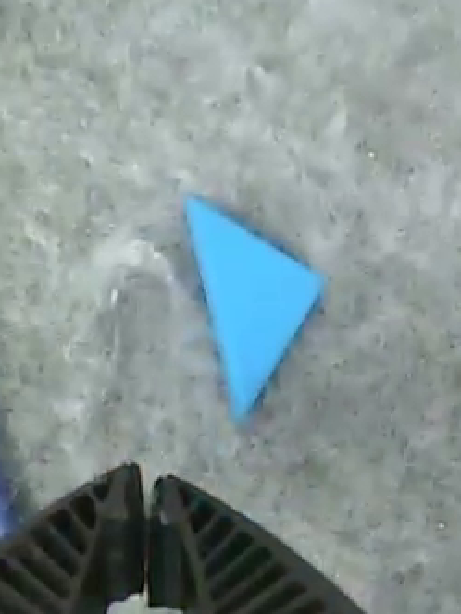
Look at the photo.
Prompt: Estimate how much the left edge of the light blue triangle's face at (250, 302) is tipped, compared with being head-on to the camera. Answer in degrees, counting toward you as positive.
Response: 6

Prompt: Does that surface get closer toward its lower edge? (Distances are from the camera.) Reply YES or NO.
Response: YES

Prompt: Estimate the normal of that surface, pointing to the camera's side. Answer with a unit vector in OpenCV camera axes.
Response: [0.07, -0.15, -0.99]

